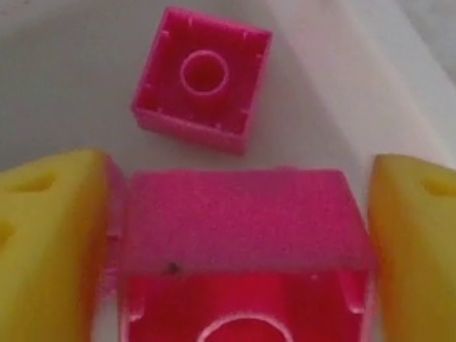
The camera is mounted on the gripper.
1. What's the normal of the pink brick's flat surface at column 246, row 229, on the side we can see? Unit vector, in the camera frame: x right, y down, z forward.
x=0.05, y=-0.80, z=-0.60
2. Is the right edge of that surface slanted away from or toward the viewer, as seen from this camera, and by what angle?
away from the viewer by 5 degrees
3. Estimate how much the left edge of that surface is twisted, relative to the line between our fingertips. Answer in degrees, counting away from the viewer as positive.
-3
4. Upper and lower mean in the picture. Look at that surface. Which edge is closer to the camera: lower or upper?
the lower edge
